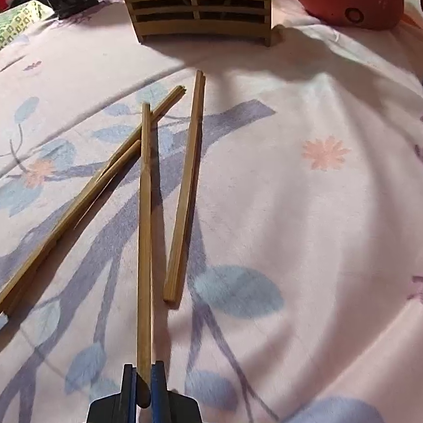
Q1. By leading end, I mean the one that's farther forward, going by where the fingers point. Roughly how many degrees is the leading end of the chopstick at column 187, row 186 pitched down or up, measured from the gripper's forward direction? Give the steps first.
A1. Ends: upper column 202, row 70; lower column 169, row 302
Axis, lower to upper (right, down, forward): x=0.09, y=-0.83, z=0.54
Fingers: x=-0.21, y=0.01, z=0.98
Result: Up by 59 degrees.

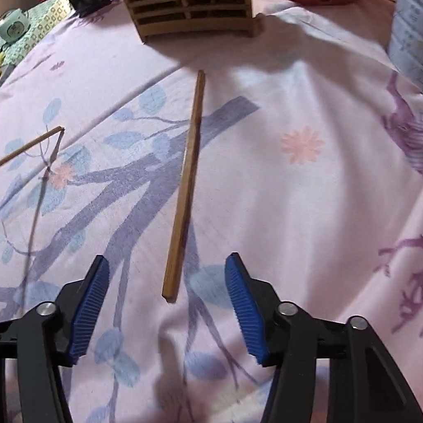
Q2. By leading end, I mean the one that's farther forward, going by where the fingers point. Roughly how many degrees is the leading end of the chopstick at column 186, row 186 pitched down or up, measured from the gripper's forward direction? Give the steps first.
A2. Ends: upper column 202, row 70; lower column 168, row 302
Axis, lower to upper (right, down, forward): x=0.10, y=-0.93, z=0.35
Fingers: x=-0.17, y=-0.32, z=0.93
Result: Up by 52 degrees.

